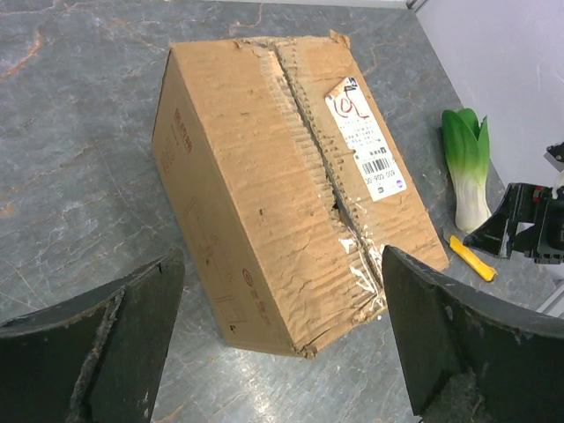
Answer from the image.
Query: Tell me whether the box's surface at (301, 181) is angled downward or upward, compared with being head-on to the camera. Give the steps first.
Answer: Normal (right, down, forward): (0.43, -0.29, -0.86)
Result: Up.
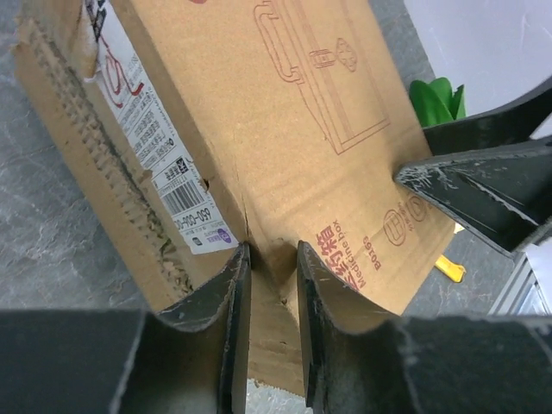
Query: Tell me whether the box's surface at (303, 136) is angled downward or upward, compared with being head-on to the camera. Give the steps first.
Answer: Normal (right, down, forward): (0.62, -0.18, -0.77)
Result: Up.
